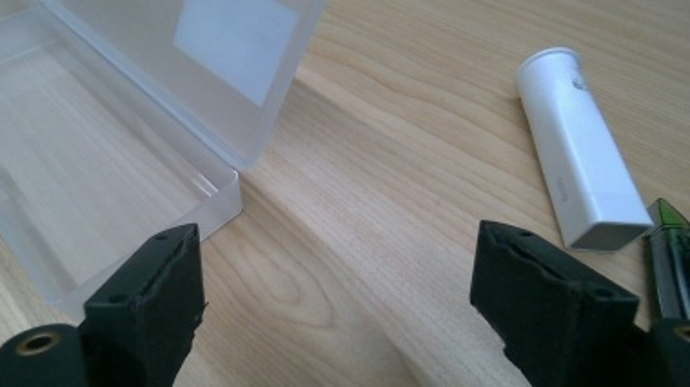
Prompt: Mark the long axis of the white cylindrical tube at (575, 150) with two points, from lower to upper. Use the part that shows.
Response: (616, 249) and (536, 54)

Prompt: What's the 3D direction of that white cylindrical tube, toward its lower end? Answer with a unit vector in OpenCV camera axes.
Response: [0.00, 0.82, -0.58]

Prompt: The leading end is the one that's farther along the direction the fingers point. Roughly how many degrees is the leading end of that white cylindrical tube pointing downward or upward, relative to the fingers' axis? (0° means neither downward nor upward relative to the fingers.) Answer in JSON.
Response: {"direction": "up", "degrees": 41}

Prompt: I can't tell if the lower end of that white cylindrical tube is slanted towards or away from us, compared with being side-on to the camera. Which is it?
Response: towards

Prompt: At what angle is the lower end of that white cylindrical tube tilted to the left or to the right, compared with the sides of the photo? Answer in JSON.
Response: {"direction": "right", "degrees": 22}

